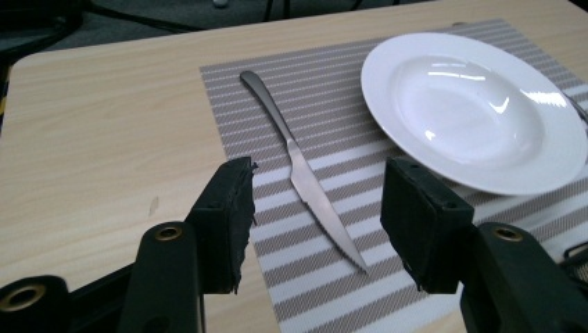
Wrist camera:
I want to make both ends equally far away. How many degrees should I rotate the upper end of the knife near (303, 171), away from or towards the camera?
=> Turn it 30° towards the camera.
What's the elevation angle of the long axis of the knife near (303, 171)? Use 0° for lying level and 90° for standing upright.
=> 1°.
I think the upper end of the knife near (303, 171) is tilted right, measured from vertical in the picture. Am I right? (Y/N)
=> N
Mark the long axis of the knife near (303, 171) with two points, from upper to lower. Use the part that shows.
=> (249, 68) and (358, 275)
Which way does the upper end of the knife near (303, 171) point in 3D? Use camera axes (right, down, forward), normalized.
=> (-0.40, -0.79, 0.46)
